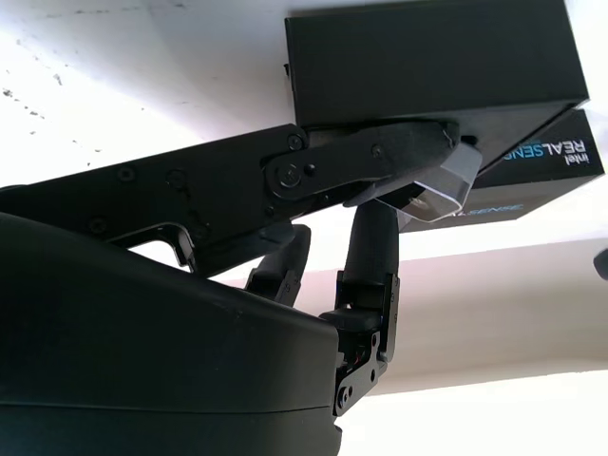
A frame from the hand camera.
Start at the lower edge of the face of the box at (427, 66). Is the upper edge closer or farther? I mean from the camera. farther
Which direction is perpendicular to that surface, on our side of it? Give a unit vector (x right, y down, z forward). x=-0.03, y=-0.26, z=-0.96
